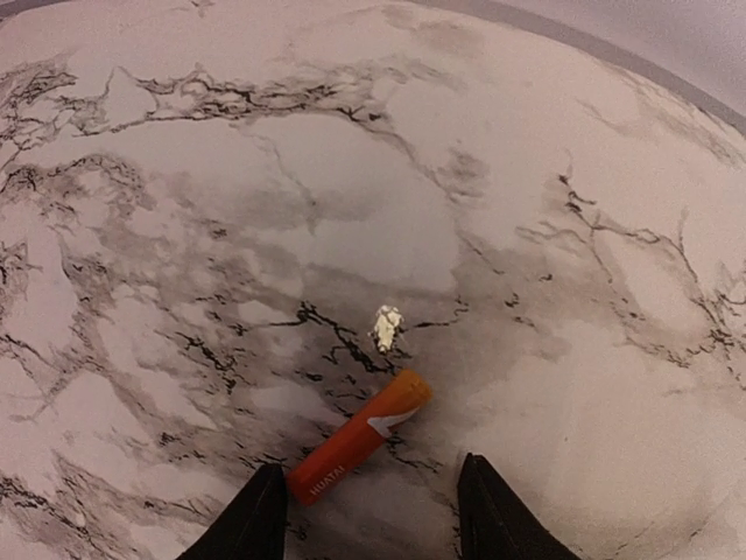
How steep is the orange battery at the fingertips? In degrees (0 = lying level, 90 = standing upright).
4°
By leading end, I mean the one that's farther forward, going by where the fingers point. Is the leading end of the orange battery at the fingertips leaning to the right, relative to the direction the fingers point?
yes
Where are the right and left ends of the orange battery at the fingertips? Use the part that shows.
(421, 378) and (293, 494)
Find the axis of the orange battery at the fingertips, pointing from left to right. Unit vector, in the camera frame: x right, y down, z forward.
(0.72, -0.68, 0.12)
